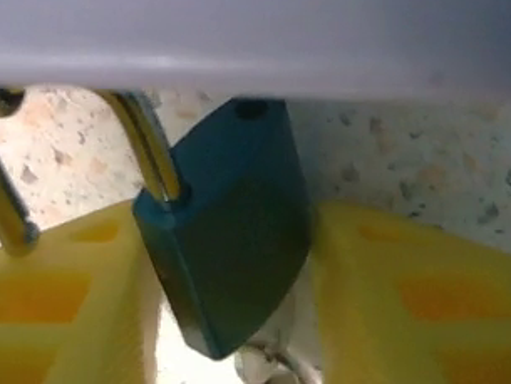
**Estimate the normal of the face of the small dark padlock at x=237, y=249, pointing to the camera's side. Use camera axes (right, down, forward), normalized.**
[0.66, 0.46, -0.59]

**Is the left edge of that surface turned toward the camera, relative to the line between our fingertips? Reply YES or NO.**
YES

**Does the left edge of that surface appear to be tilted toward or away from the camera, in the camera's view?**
toward the camera

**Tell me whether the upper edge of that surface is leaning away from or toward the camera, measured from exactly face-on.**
toward the camera

